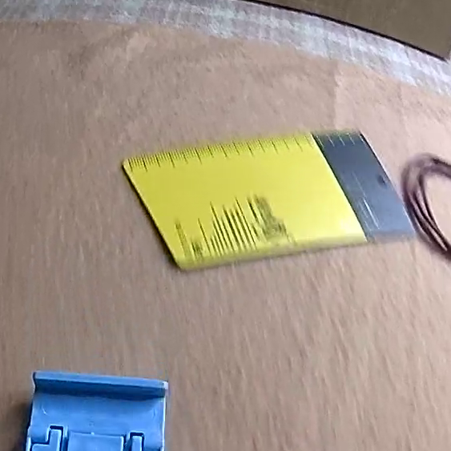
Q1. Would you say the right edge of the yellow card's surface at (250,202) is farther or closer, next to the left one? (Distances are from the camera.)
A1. Farther

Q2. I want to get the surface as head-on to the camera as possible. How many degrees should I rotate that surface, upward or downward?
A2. Turn it 39° down

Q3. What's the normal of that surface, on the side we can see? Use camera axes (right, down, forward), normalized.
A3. [0.12, -0.59, -0.80]

